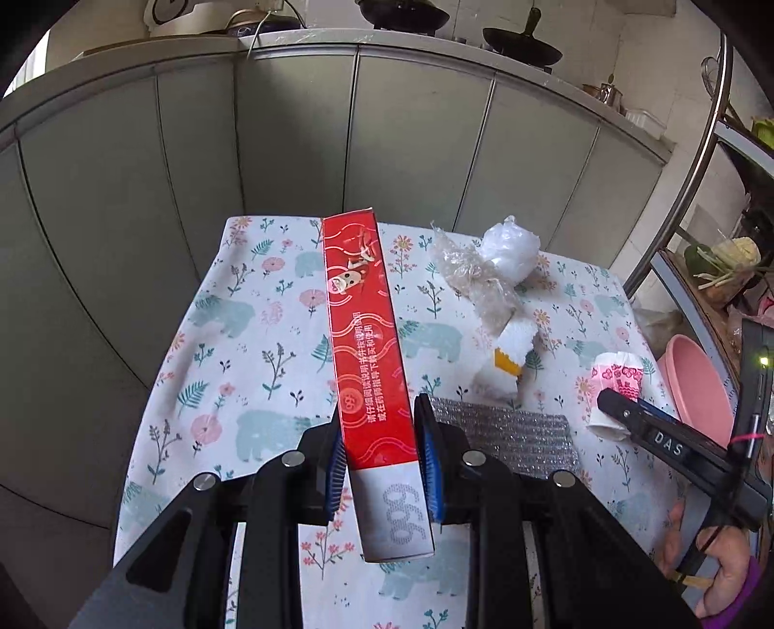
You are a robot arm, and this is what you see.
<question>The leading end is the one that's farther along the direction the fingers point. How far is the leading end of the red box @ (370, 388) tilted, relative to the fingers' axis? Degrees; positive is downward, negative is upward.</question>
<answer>-53</answer>
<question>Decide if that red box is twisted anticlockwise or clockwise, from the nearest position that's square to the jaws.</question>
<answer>anticlockwise</answer>
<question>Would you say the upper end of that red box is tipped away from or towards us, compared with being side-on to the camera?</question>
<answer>away</answer>
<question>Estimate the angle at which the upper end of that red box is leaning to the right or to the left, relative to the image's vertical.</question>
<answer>8° left</answer>
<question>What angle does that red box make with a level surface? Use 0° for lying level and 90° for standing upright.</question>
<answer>16°</answer>
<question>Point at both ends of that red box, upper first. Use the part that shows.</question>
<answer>(348, 211) and (398, 561)</answer>
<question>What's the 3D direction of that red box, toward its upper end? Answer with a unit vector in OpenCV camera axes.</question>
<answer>(-0.15, -0.90, 0.41)</answer>
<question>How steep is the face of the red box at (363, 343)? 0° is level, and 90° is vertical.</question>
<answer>21°</answer>
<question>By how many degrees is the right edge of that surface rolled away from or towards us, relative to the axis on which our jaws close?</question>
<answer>3° towards</answer>
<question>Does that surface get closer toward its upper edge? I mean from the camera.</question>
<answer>no</answer>
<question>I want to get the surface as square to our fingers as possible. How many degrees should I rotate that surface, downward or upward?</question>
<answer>turn it 36° down</answer>
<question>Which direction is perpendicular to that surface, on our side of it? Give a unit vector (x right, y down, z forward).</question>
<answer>(-0.03, -0.39, -0.92)</answer>
